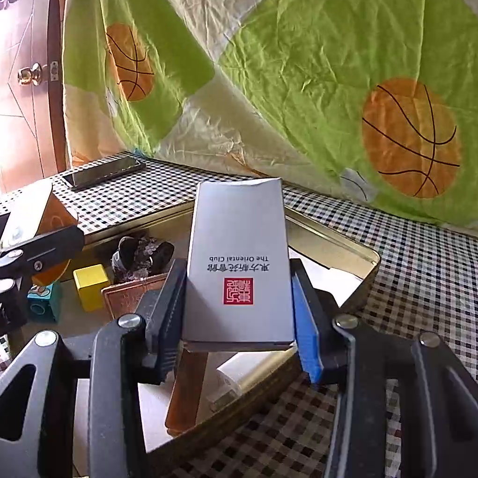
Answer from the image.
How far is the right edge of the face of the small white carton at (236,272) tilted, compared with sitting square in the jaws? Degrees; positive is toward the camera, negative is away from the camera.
4
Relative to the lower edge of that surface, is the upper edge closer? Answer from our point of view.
Nope.
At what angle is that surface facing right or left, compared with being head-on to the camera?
Left by 4 degrees.
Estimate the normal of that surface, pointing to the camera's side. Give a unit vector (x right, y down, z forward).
(-0.06, -0.46, -0.89)
